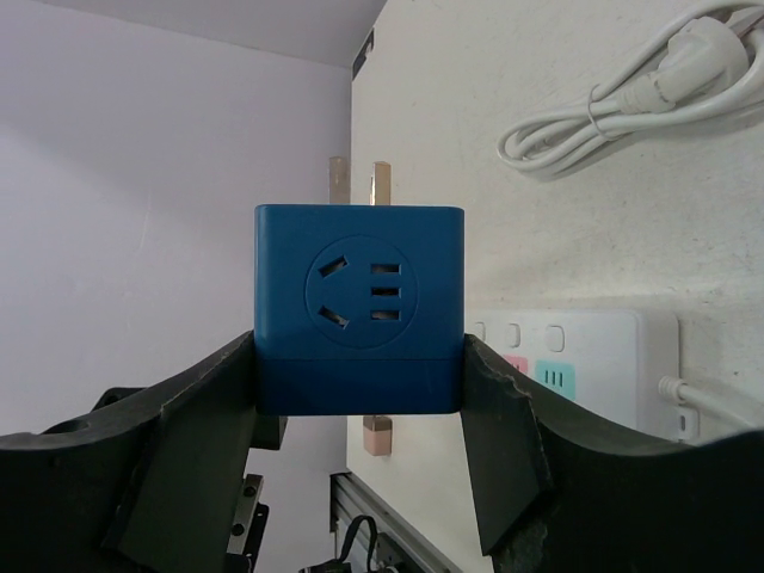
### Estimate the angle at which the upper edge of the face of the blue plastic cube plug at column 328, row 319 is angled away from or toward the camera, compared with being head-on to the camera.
5° toward

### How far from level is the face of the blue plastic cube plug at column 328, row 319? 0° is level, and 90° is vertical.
75°

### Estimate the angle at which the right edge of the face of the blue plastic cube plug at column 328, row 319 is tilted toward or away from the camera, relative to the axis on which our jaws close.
6° away

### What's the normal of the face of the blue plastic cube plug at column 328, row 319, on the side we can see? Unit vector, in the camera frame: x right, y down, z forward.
(0.10, 0.01, -1.00)

